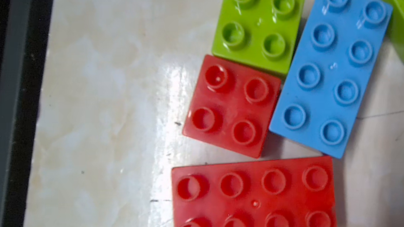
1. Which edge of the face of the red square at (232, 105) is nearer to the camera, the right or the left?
the right edge
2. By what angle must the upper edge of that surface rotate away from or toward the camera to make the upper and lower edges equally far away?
turn it 9° toward the camera
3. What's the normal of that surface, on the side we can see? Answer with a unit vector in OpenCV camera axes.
x=-0.29, y=-0.12, z=-0.95
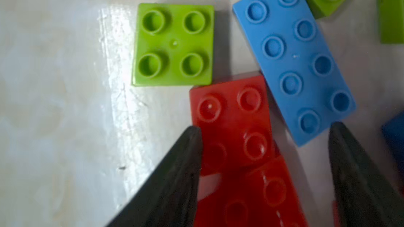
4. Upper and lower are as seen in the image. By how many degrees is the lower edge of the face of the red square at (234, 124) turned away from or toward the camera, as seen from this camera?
14° away from the camera
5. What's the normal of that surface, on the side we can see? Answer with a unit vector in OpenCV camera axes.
x=-0.09, y=0.20, z=-0.97
